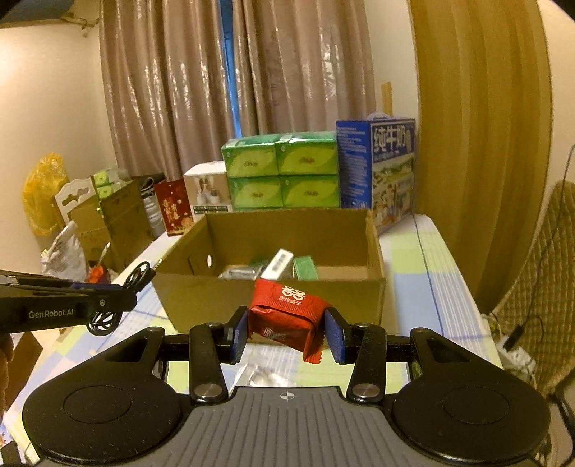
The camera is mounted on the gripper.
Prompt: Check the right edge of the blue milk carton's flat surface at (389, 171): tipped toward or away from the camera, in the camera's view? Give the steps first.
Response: Normal (right, down, forward): (0.61, 0.30, -0.73)
Result: Away from the camera

